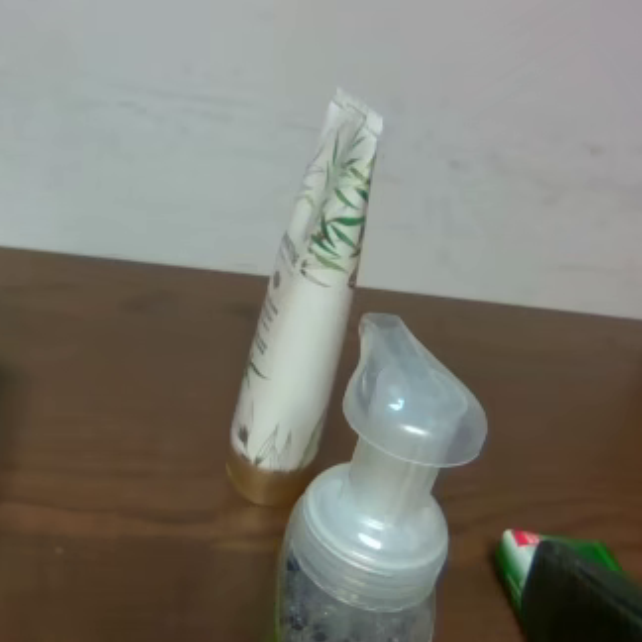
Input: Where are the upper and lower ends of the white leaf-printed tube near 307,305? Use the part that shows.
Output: 361,96 and 256,501
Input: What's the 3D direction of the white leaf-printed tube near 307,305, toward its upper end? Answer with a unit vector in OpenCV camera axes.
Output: (0.24, -0.88, -0.42)
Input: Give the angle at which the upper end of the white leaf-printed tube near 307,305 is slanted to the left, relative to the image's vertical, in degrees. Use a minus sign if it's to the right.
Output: -15
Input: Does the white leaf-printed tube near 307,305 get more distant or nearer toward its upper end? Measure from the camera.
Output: Nearer
